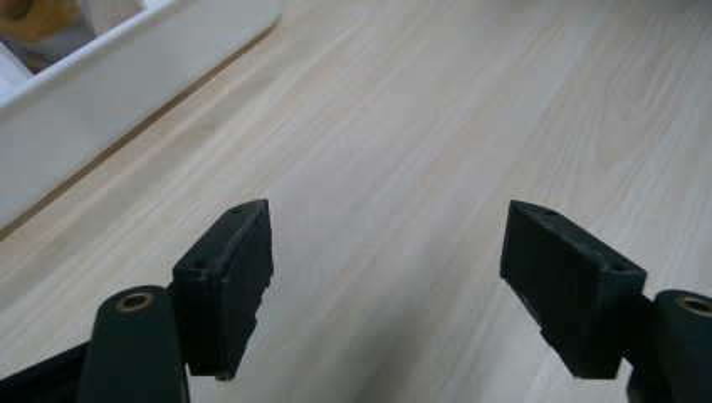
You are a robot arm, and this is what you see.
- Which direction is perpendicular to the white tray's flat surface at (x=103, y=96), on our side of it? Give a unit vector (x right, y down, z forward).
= x=0.81, y=0.57, z=-0.13
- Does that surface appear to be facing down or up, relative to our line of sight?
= down
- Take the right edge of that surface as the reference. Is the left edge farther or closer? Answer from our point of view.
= closer
